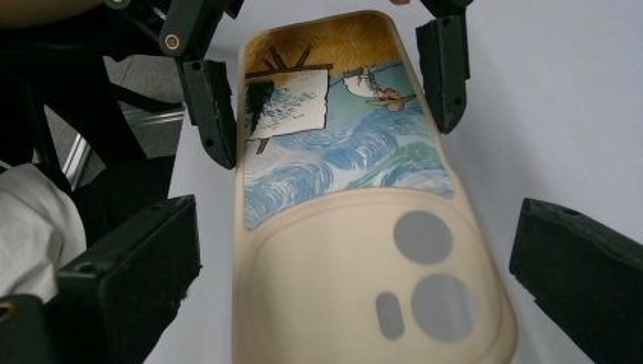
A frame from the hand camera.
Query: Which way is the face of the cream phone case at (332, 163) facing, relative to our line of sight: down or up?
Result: up
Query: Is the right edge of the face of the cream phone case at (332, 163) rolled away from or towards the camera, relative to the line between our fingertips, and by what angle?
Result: 5 degrees towards
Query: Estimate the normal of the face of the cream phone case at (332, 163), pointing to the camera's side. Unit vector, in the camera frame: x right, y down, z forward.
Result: x=-0.08, y=-0.52, z=-0.85
